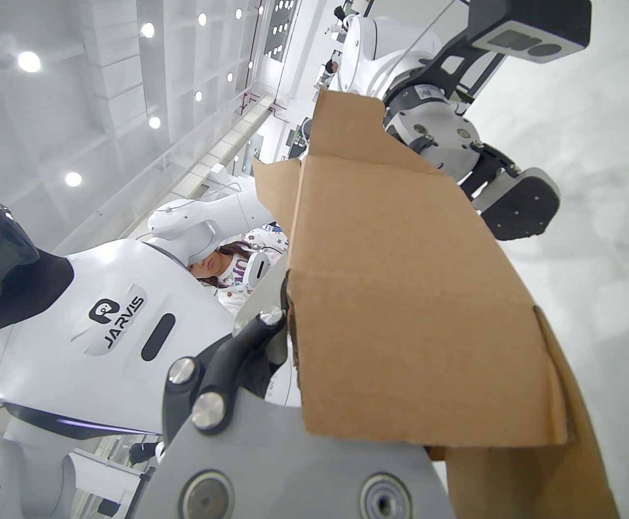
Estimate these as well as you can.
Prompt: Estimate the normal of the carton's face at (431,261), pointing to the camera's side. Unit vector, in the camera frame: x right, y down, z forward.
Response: (0.07, -0.63, -0.77)

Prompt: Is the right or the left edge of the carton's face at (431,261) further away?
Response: right

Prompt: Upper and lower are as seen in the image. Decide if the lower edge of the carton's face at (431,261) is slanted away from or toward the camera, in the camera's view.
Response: toward

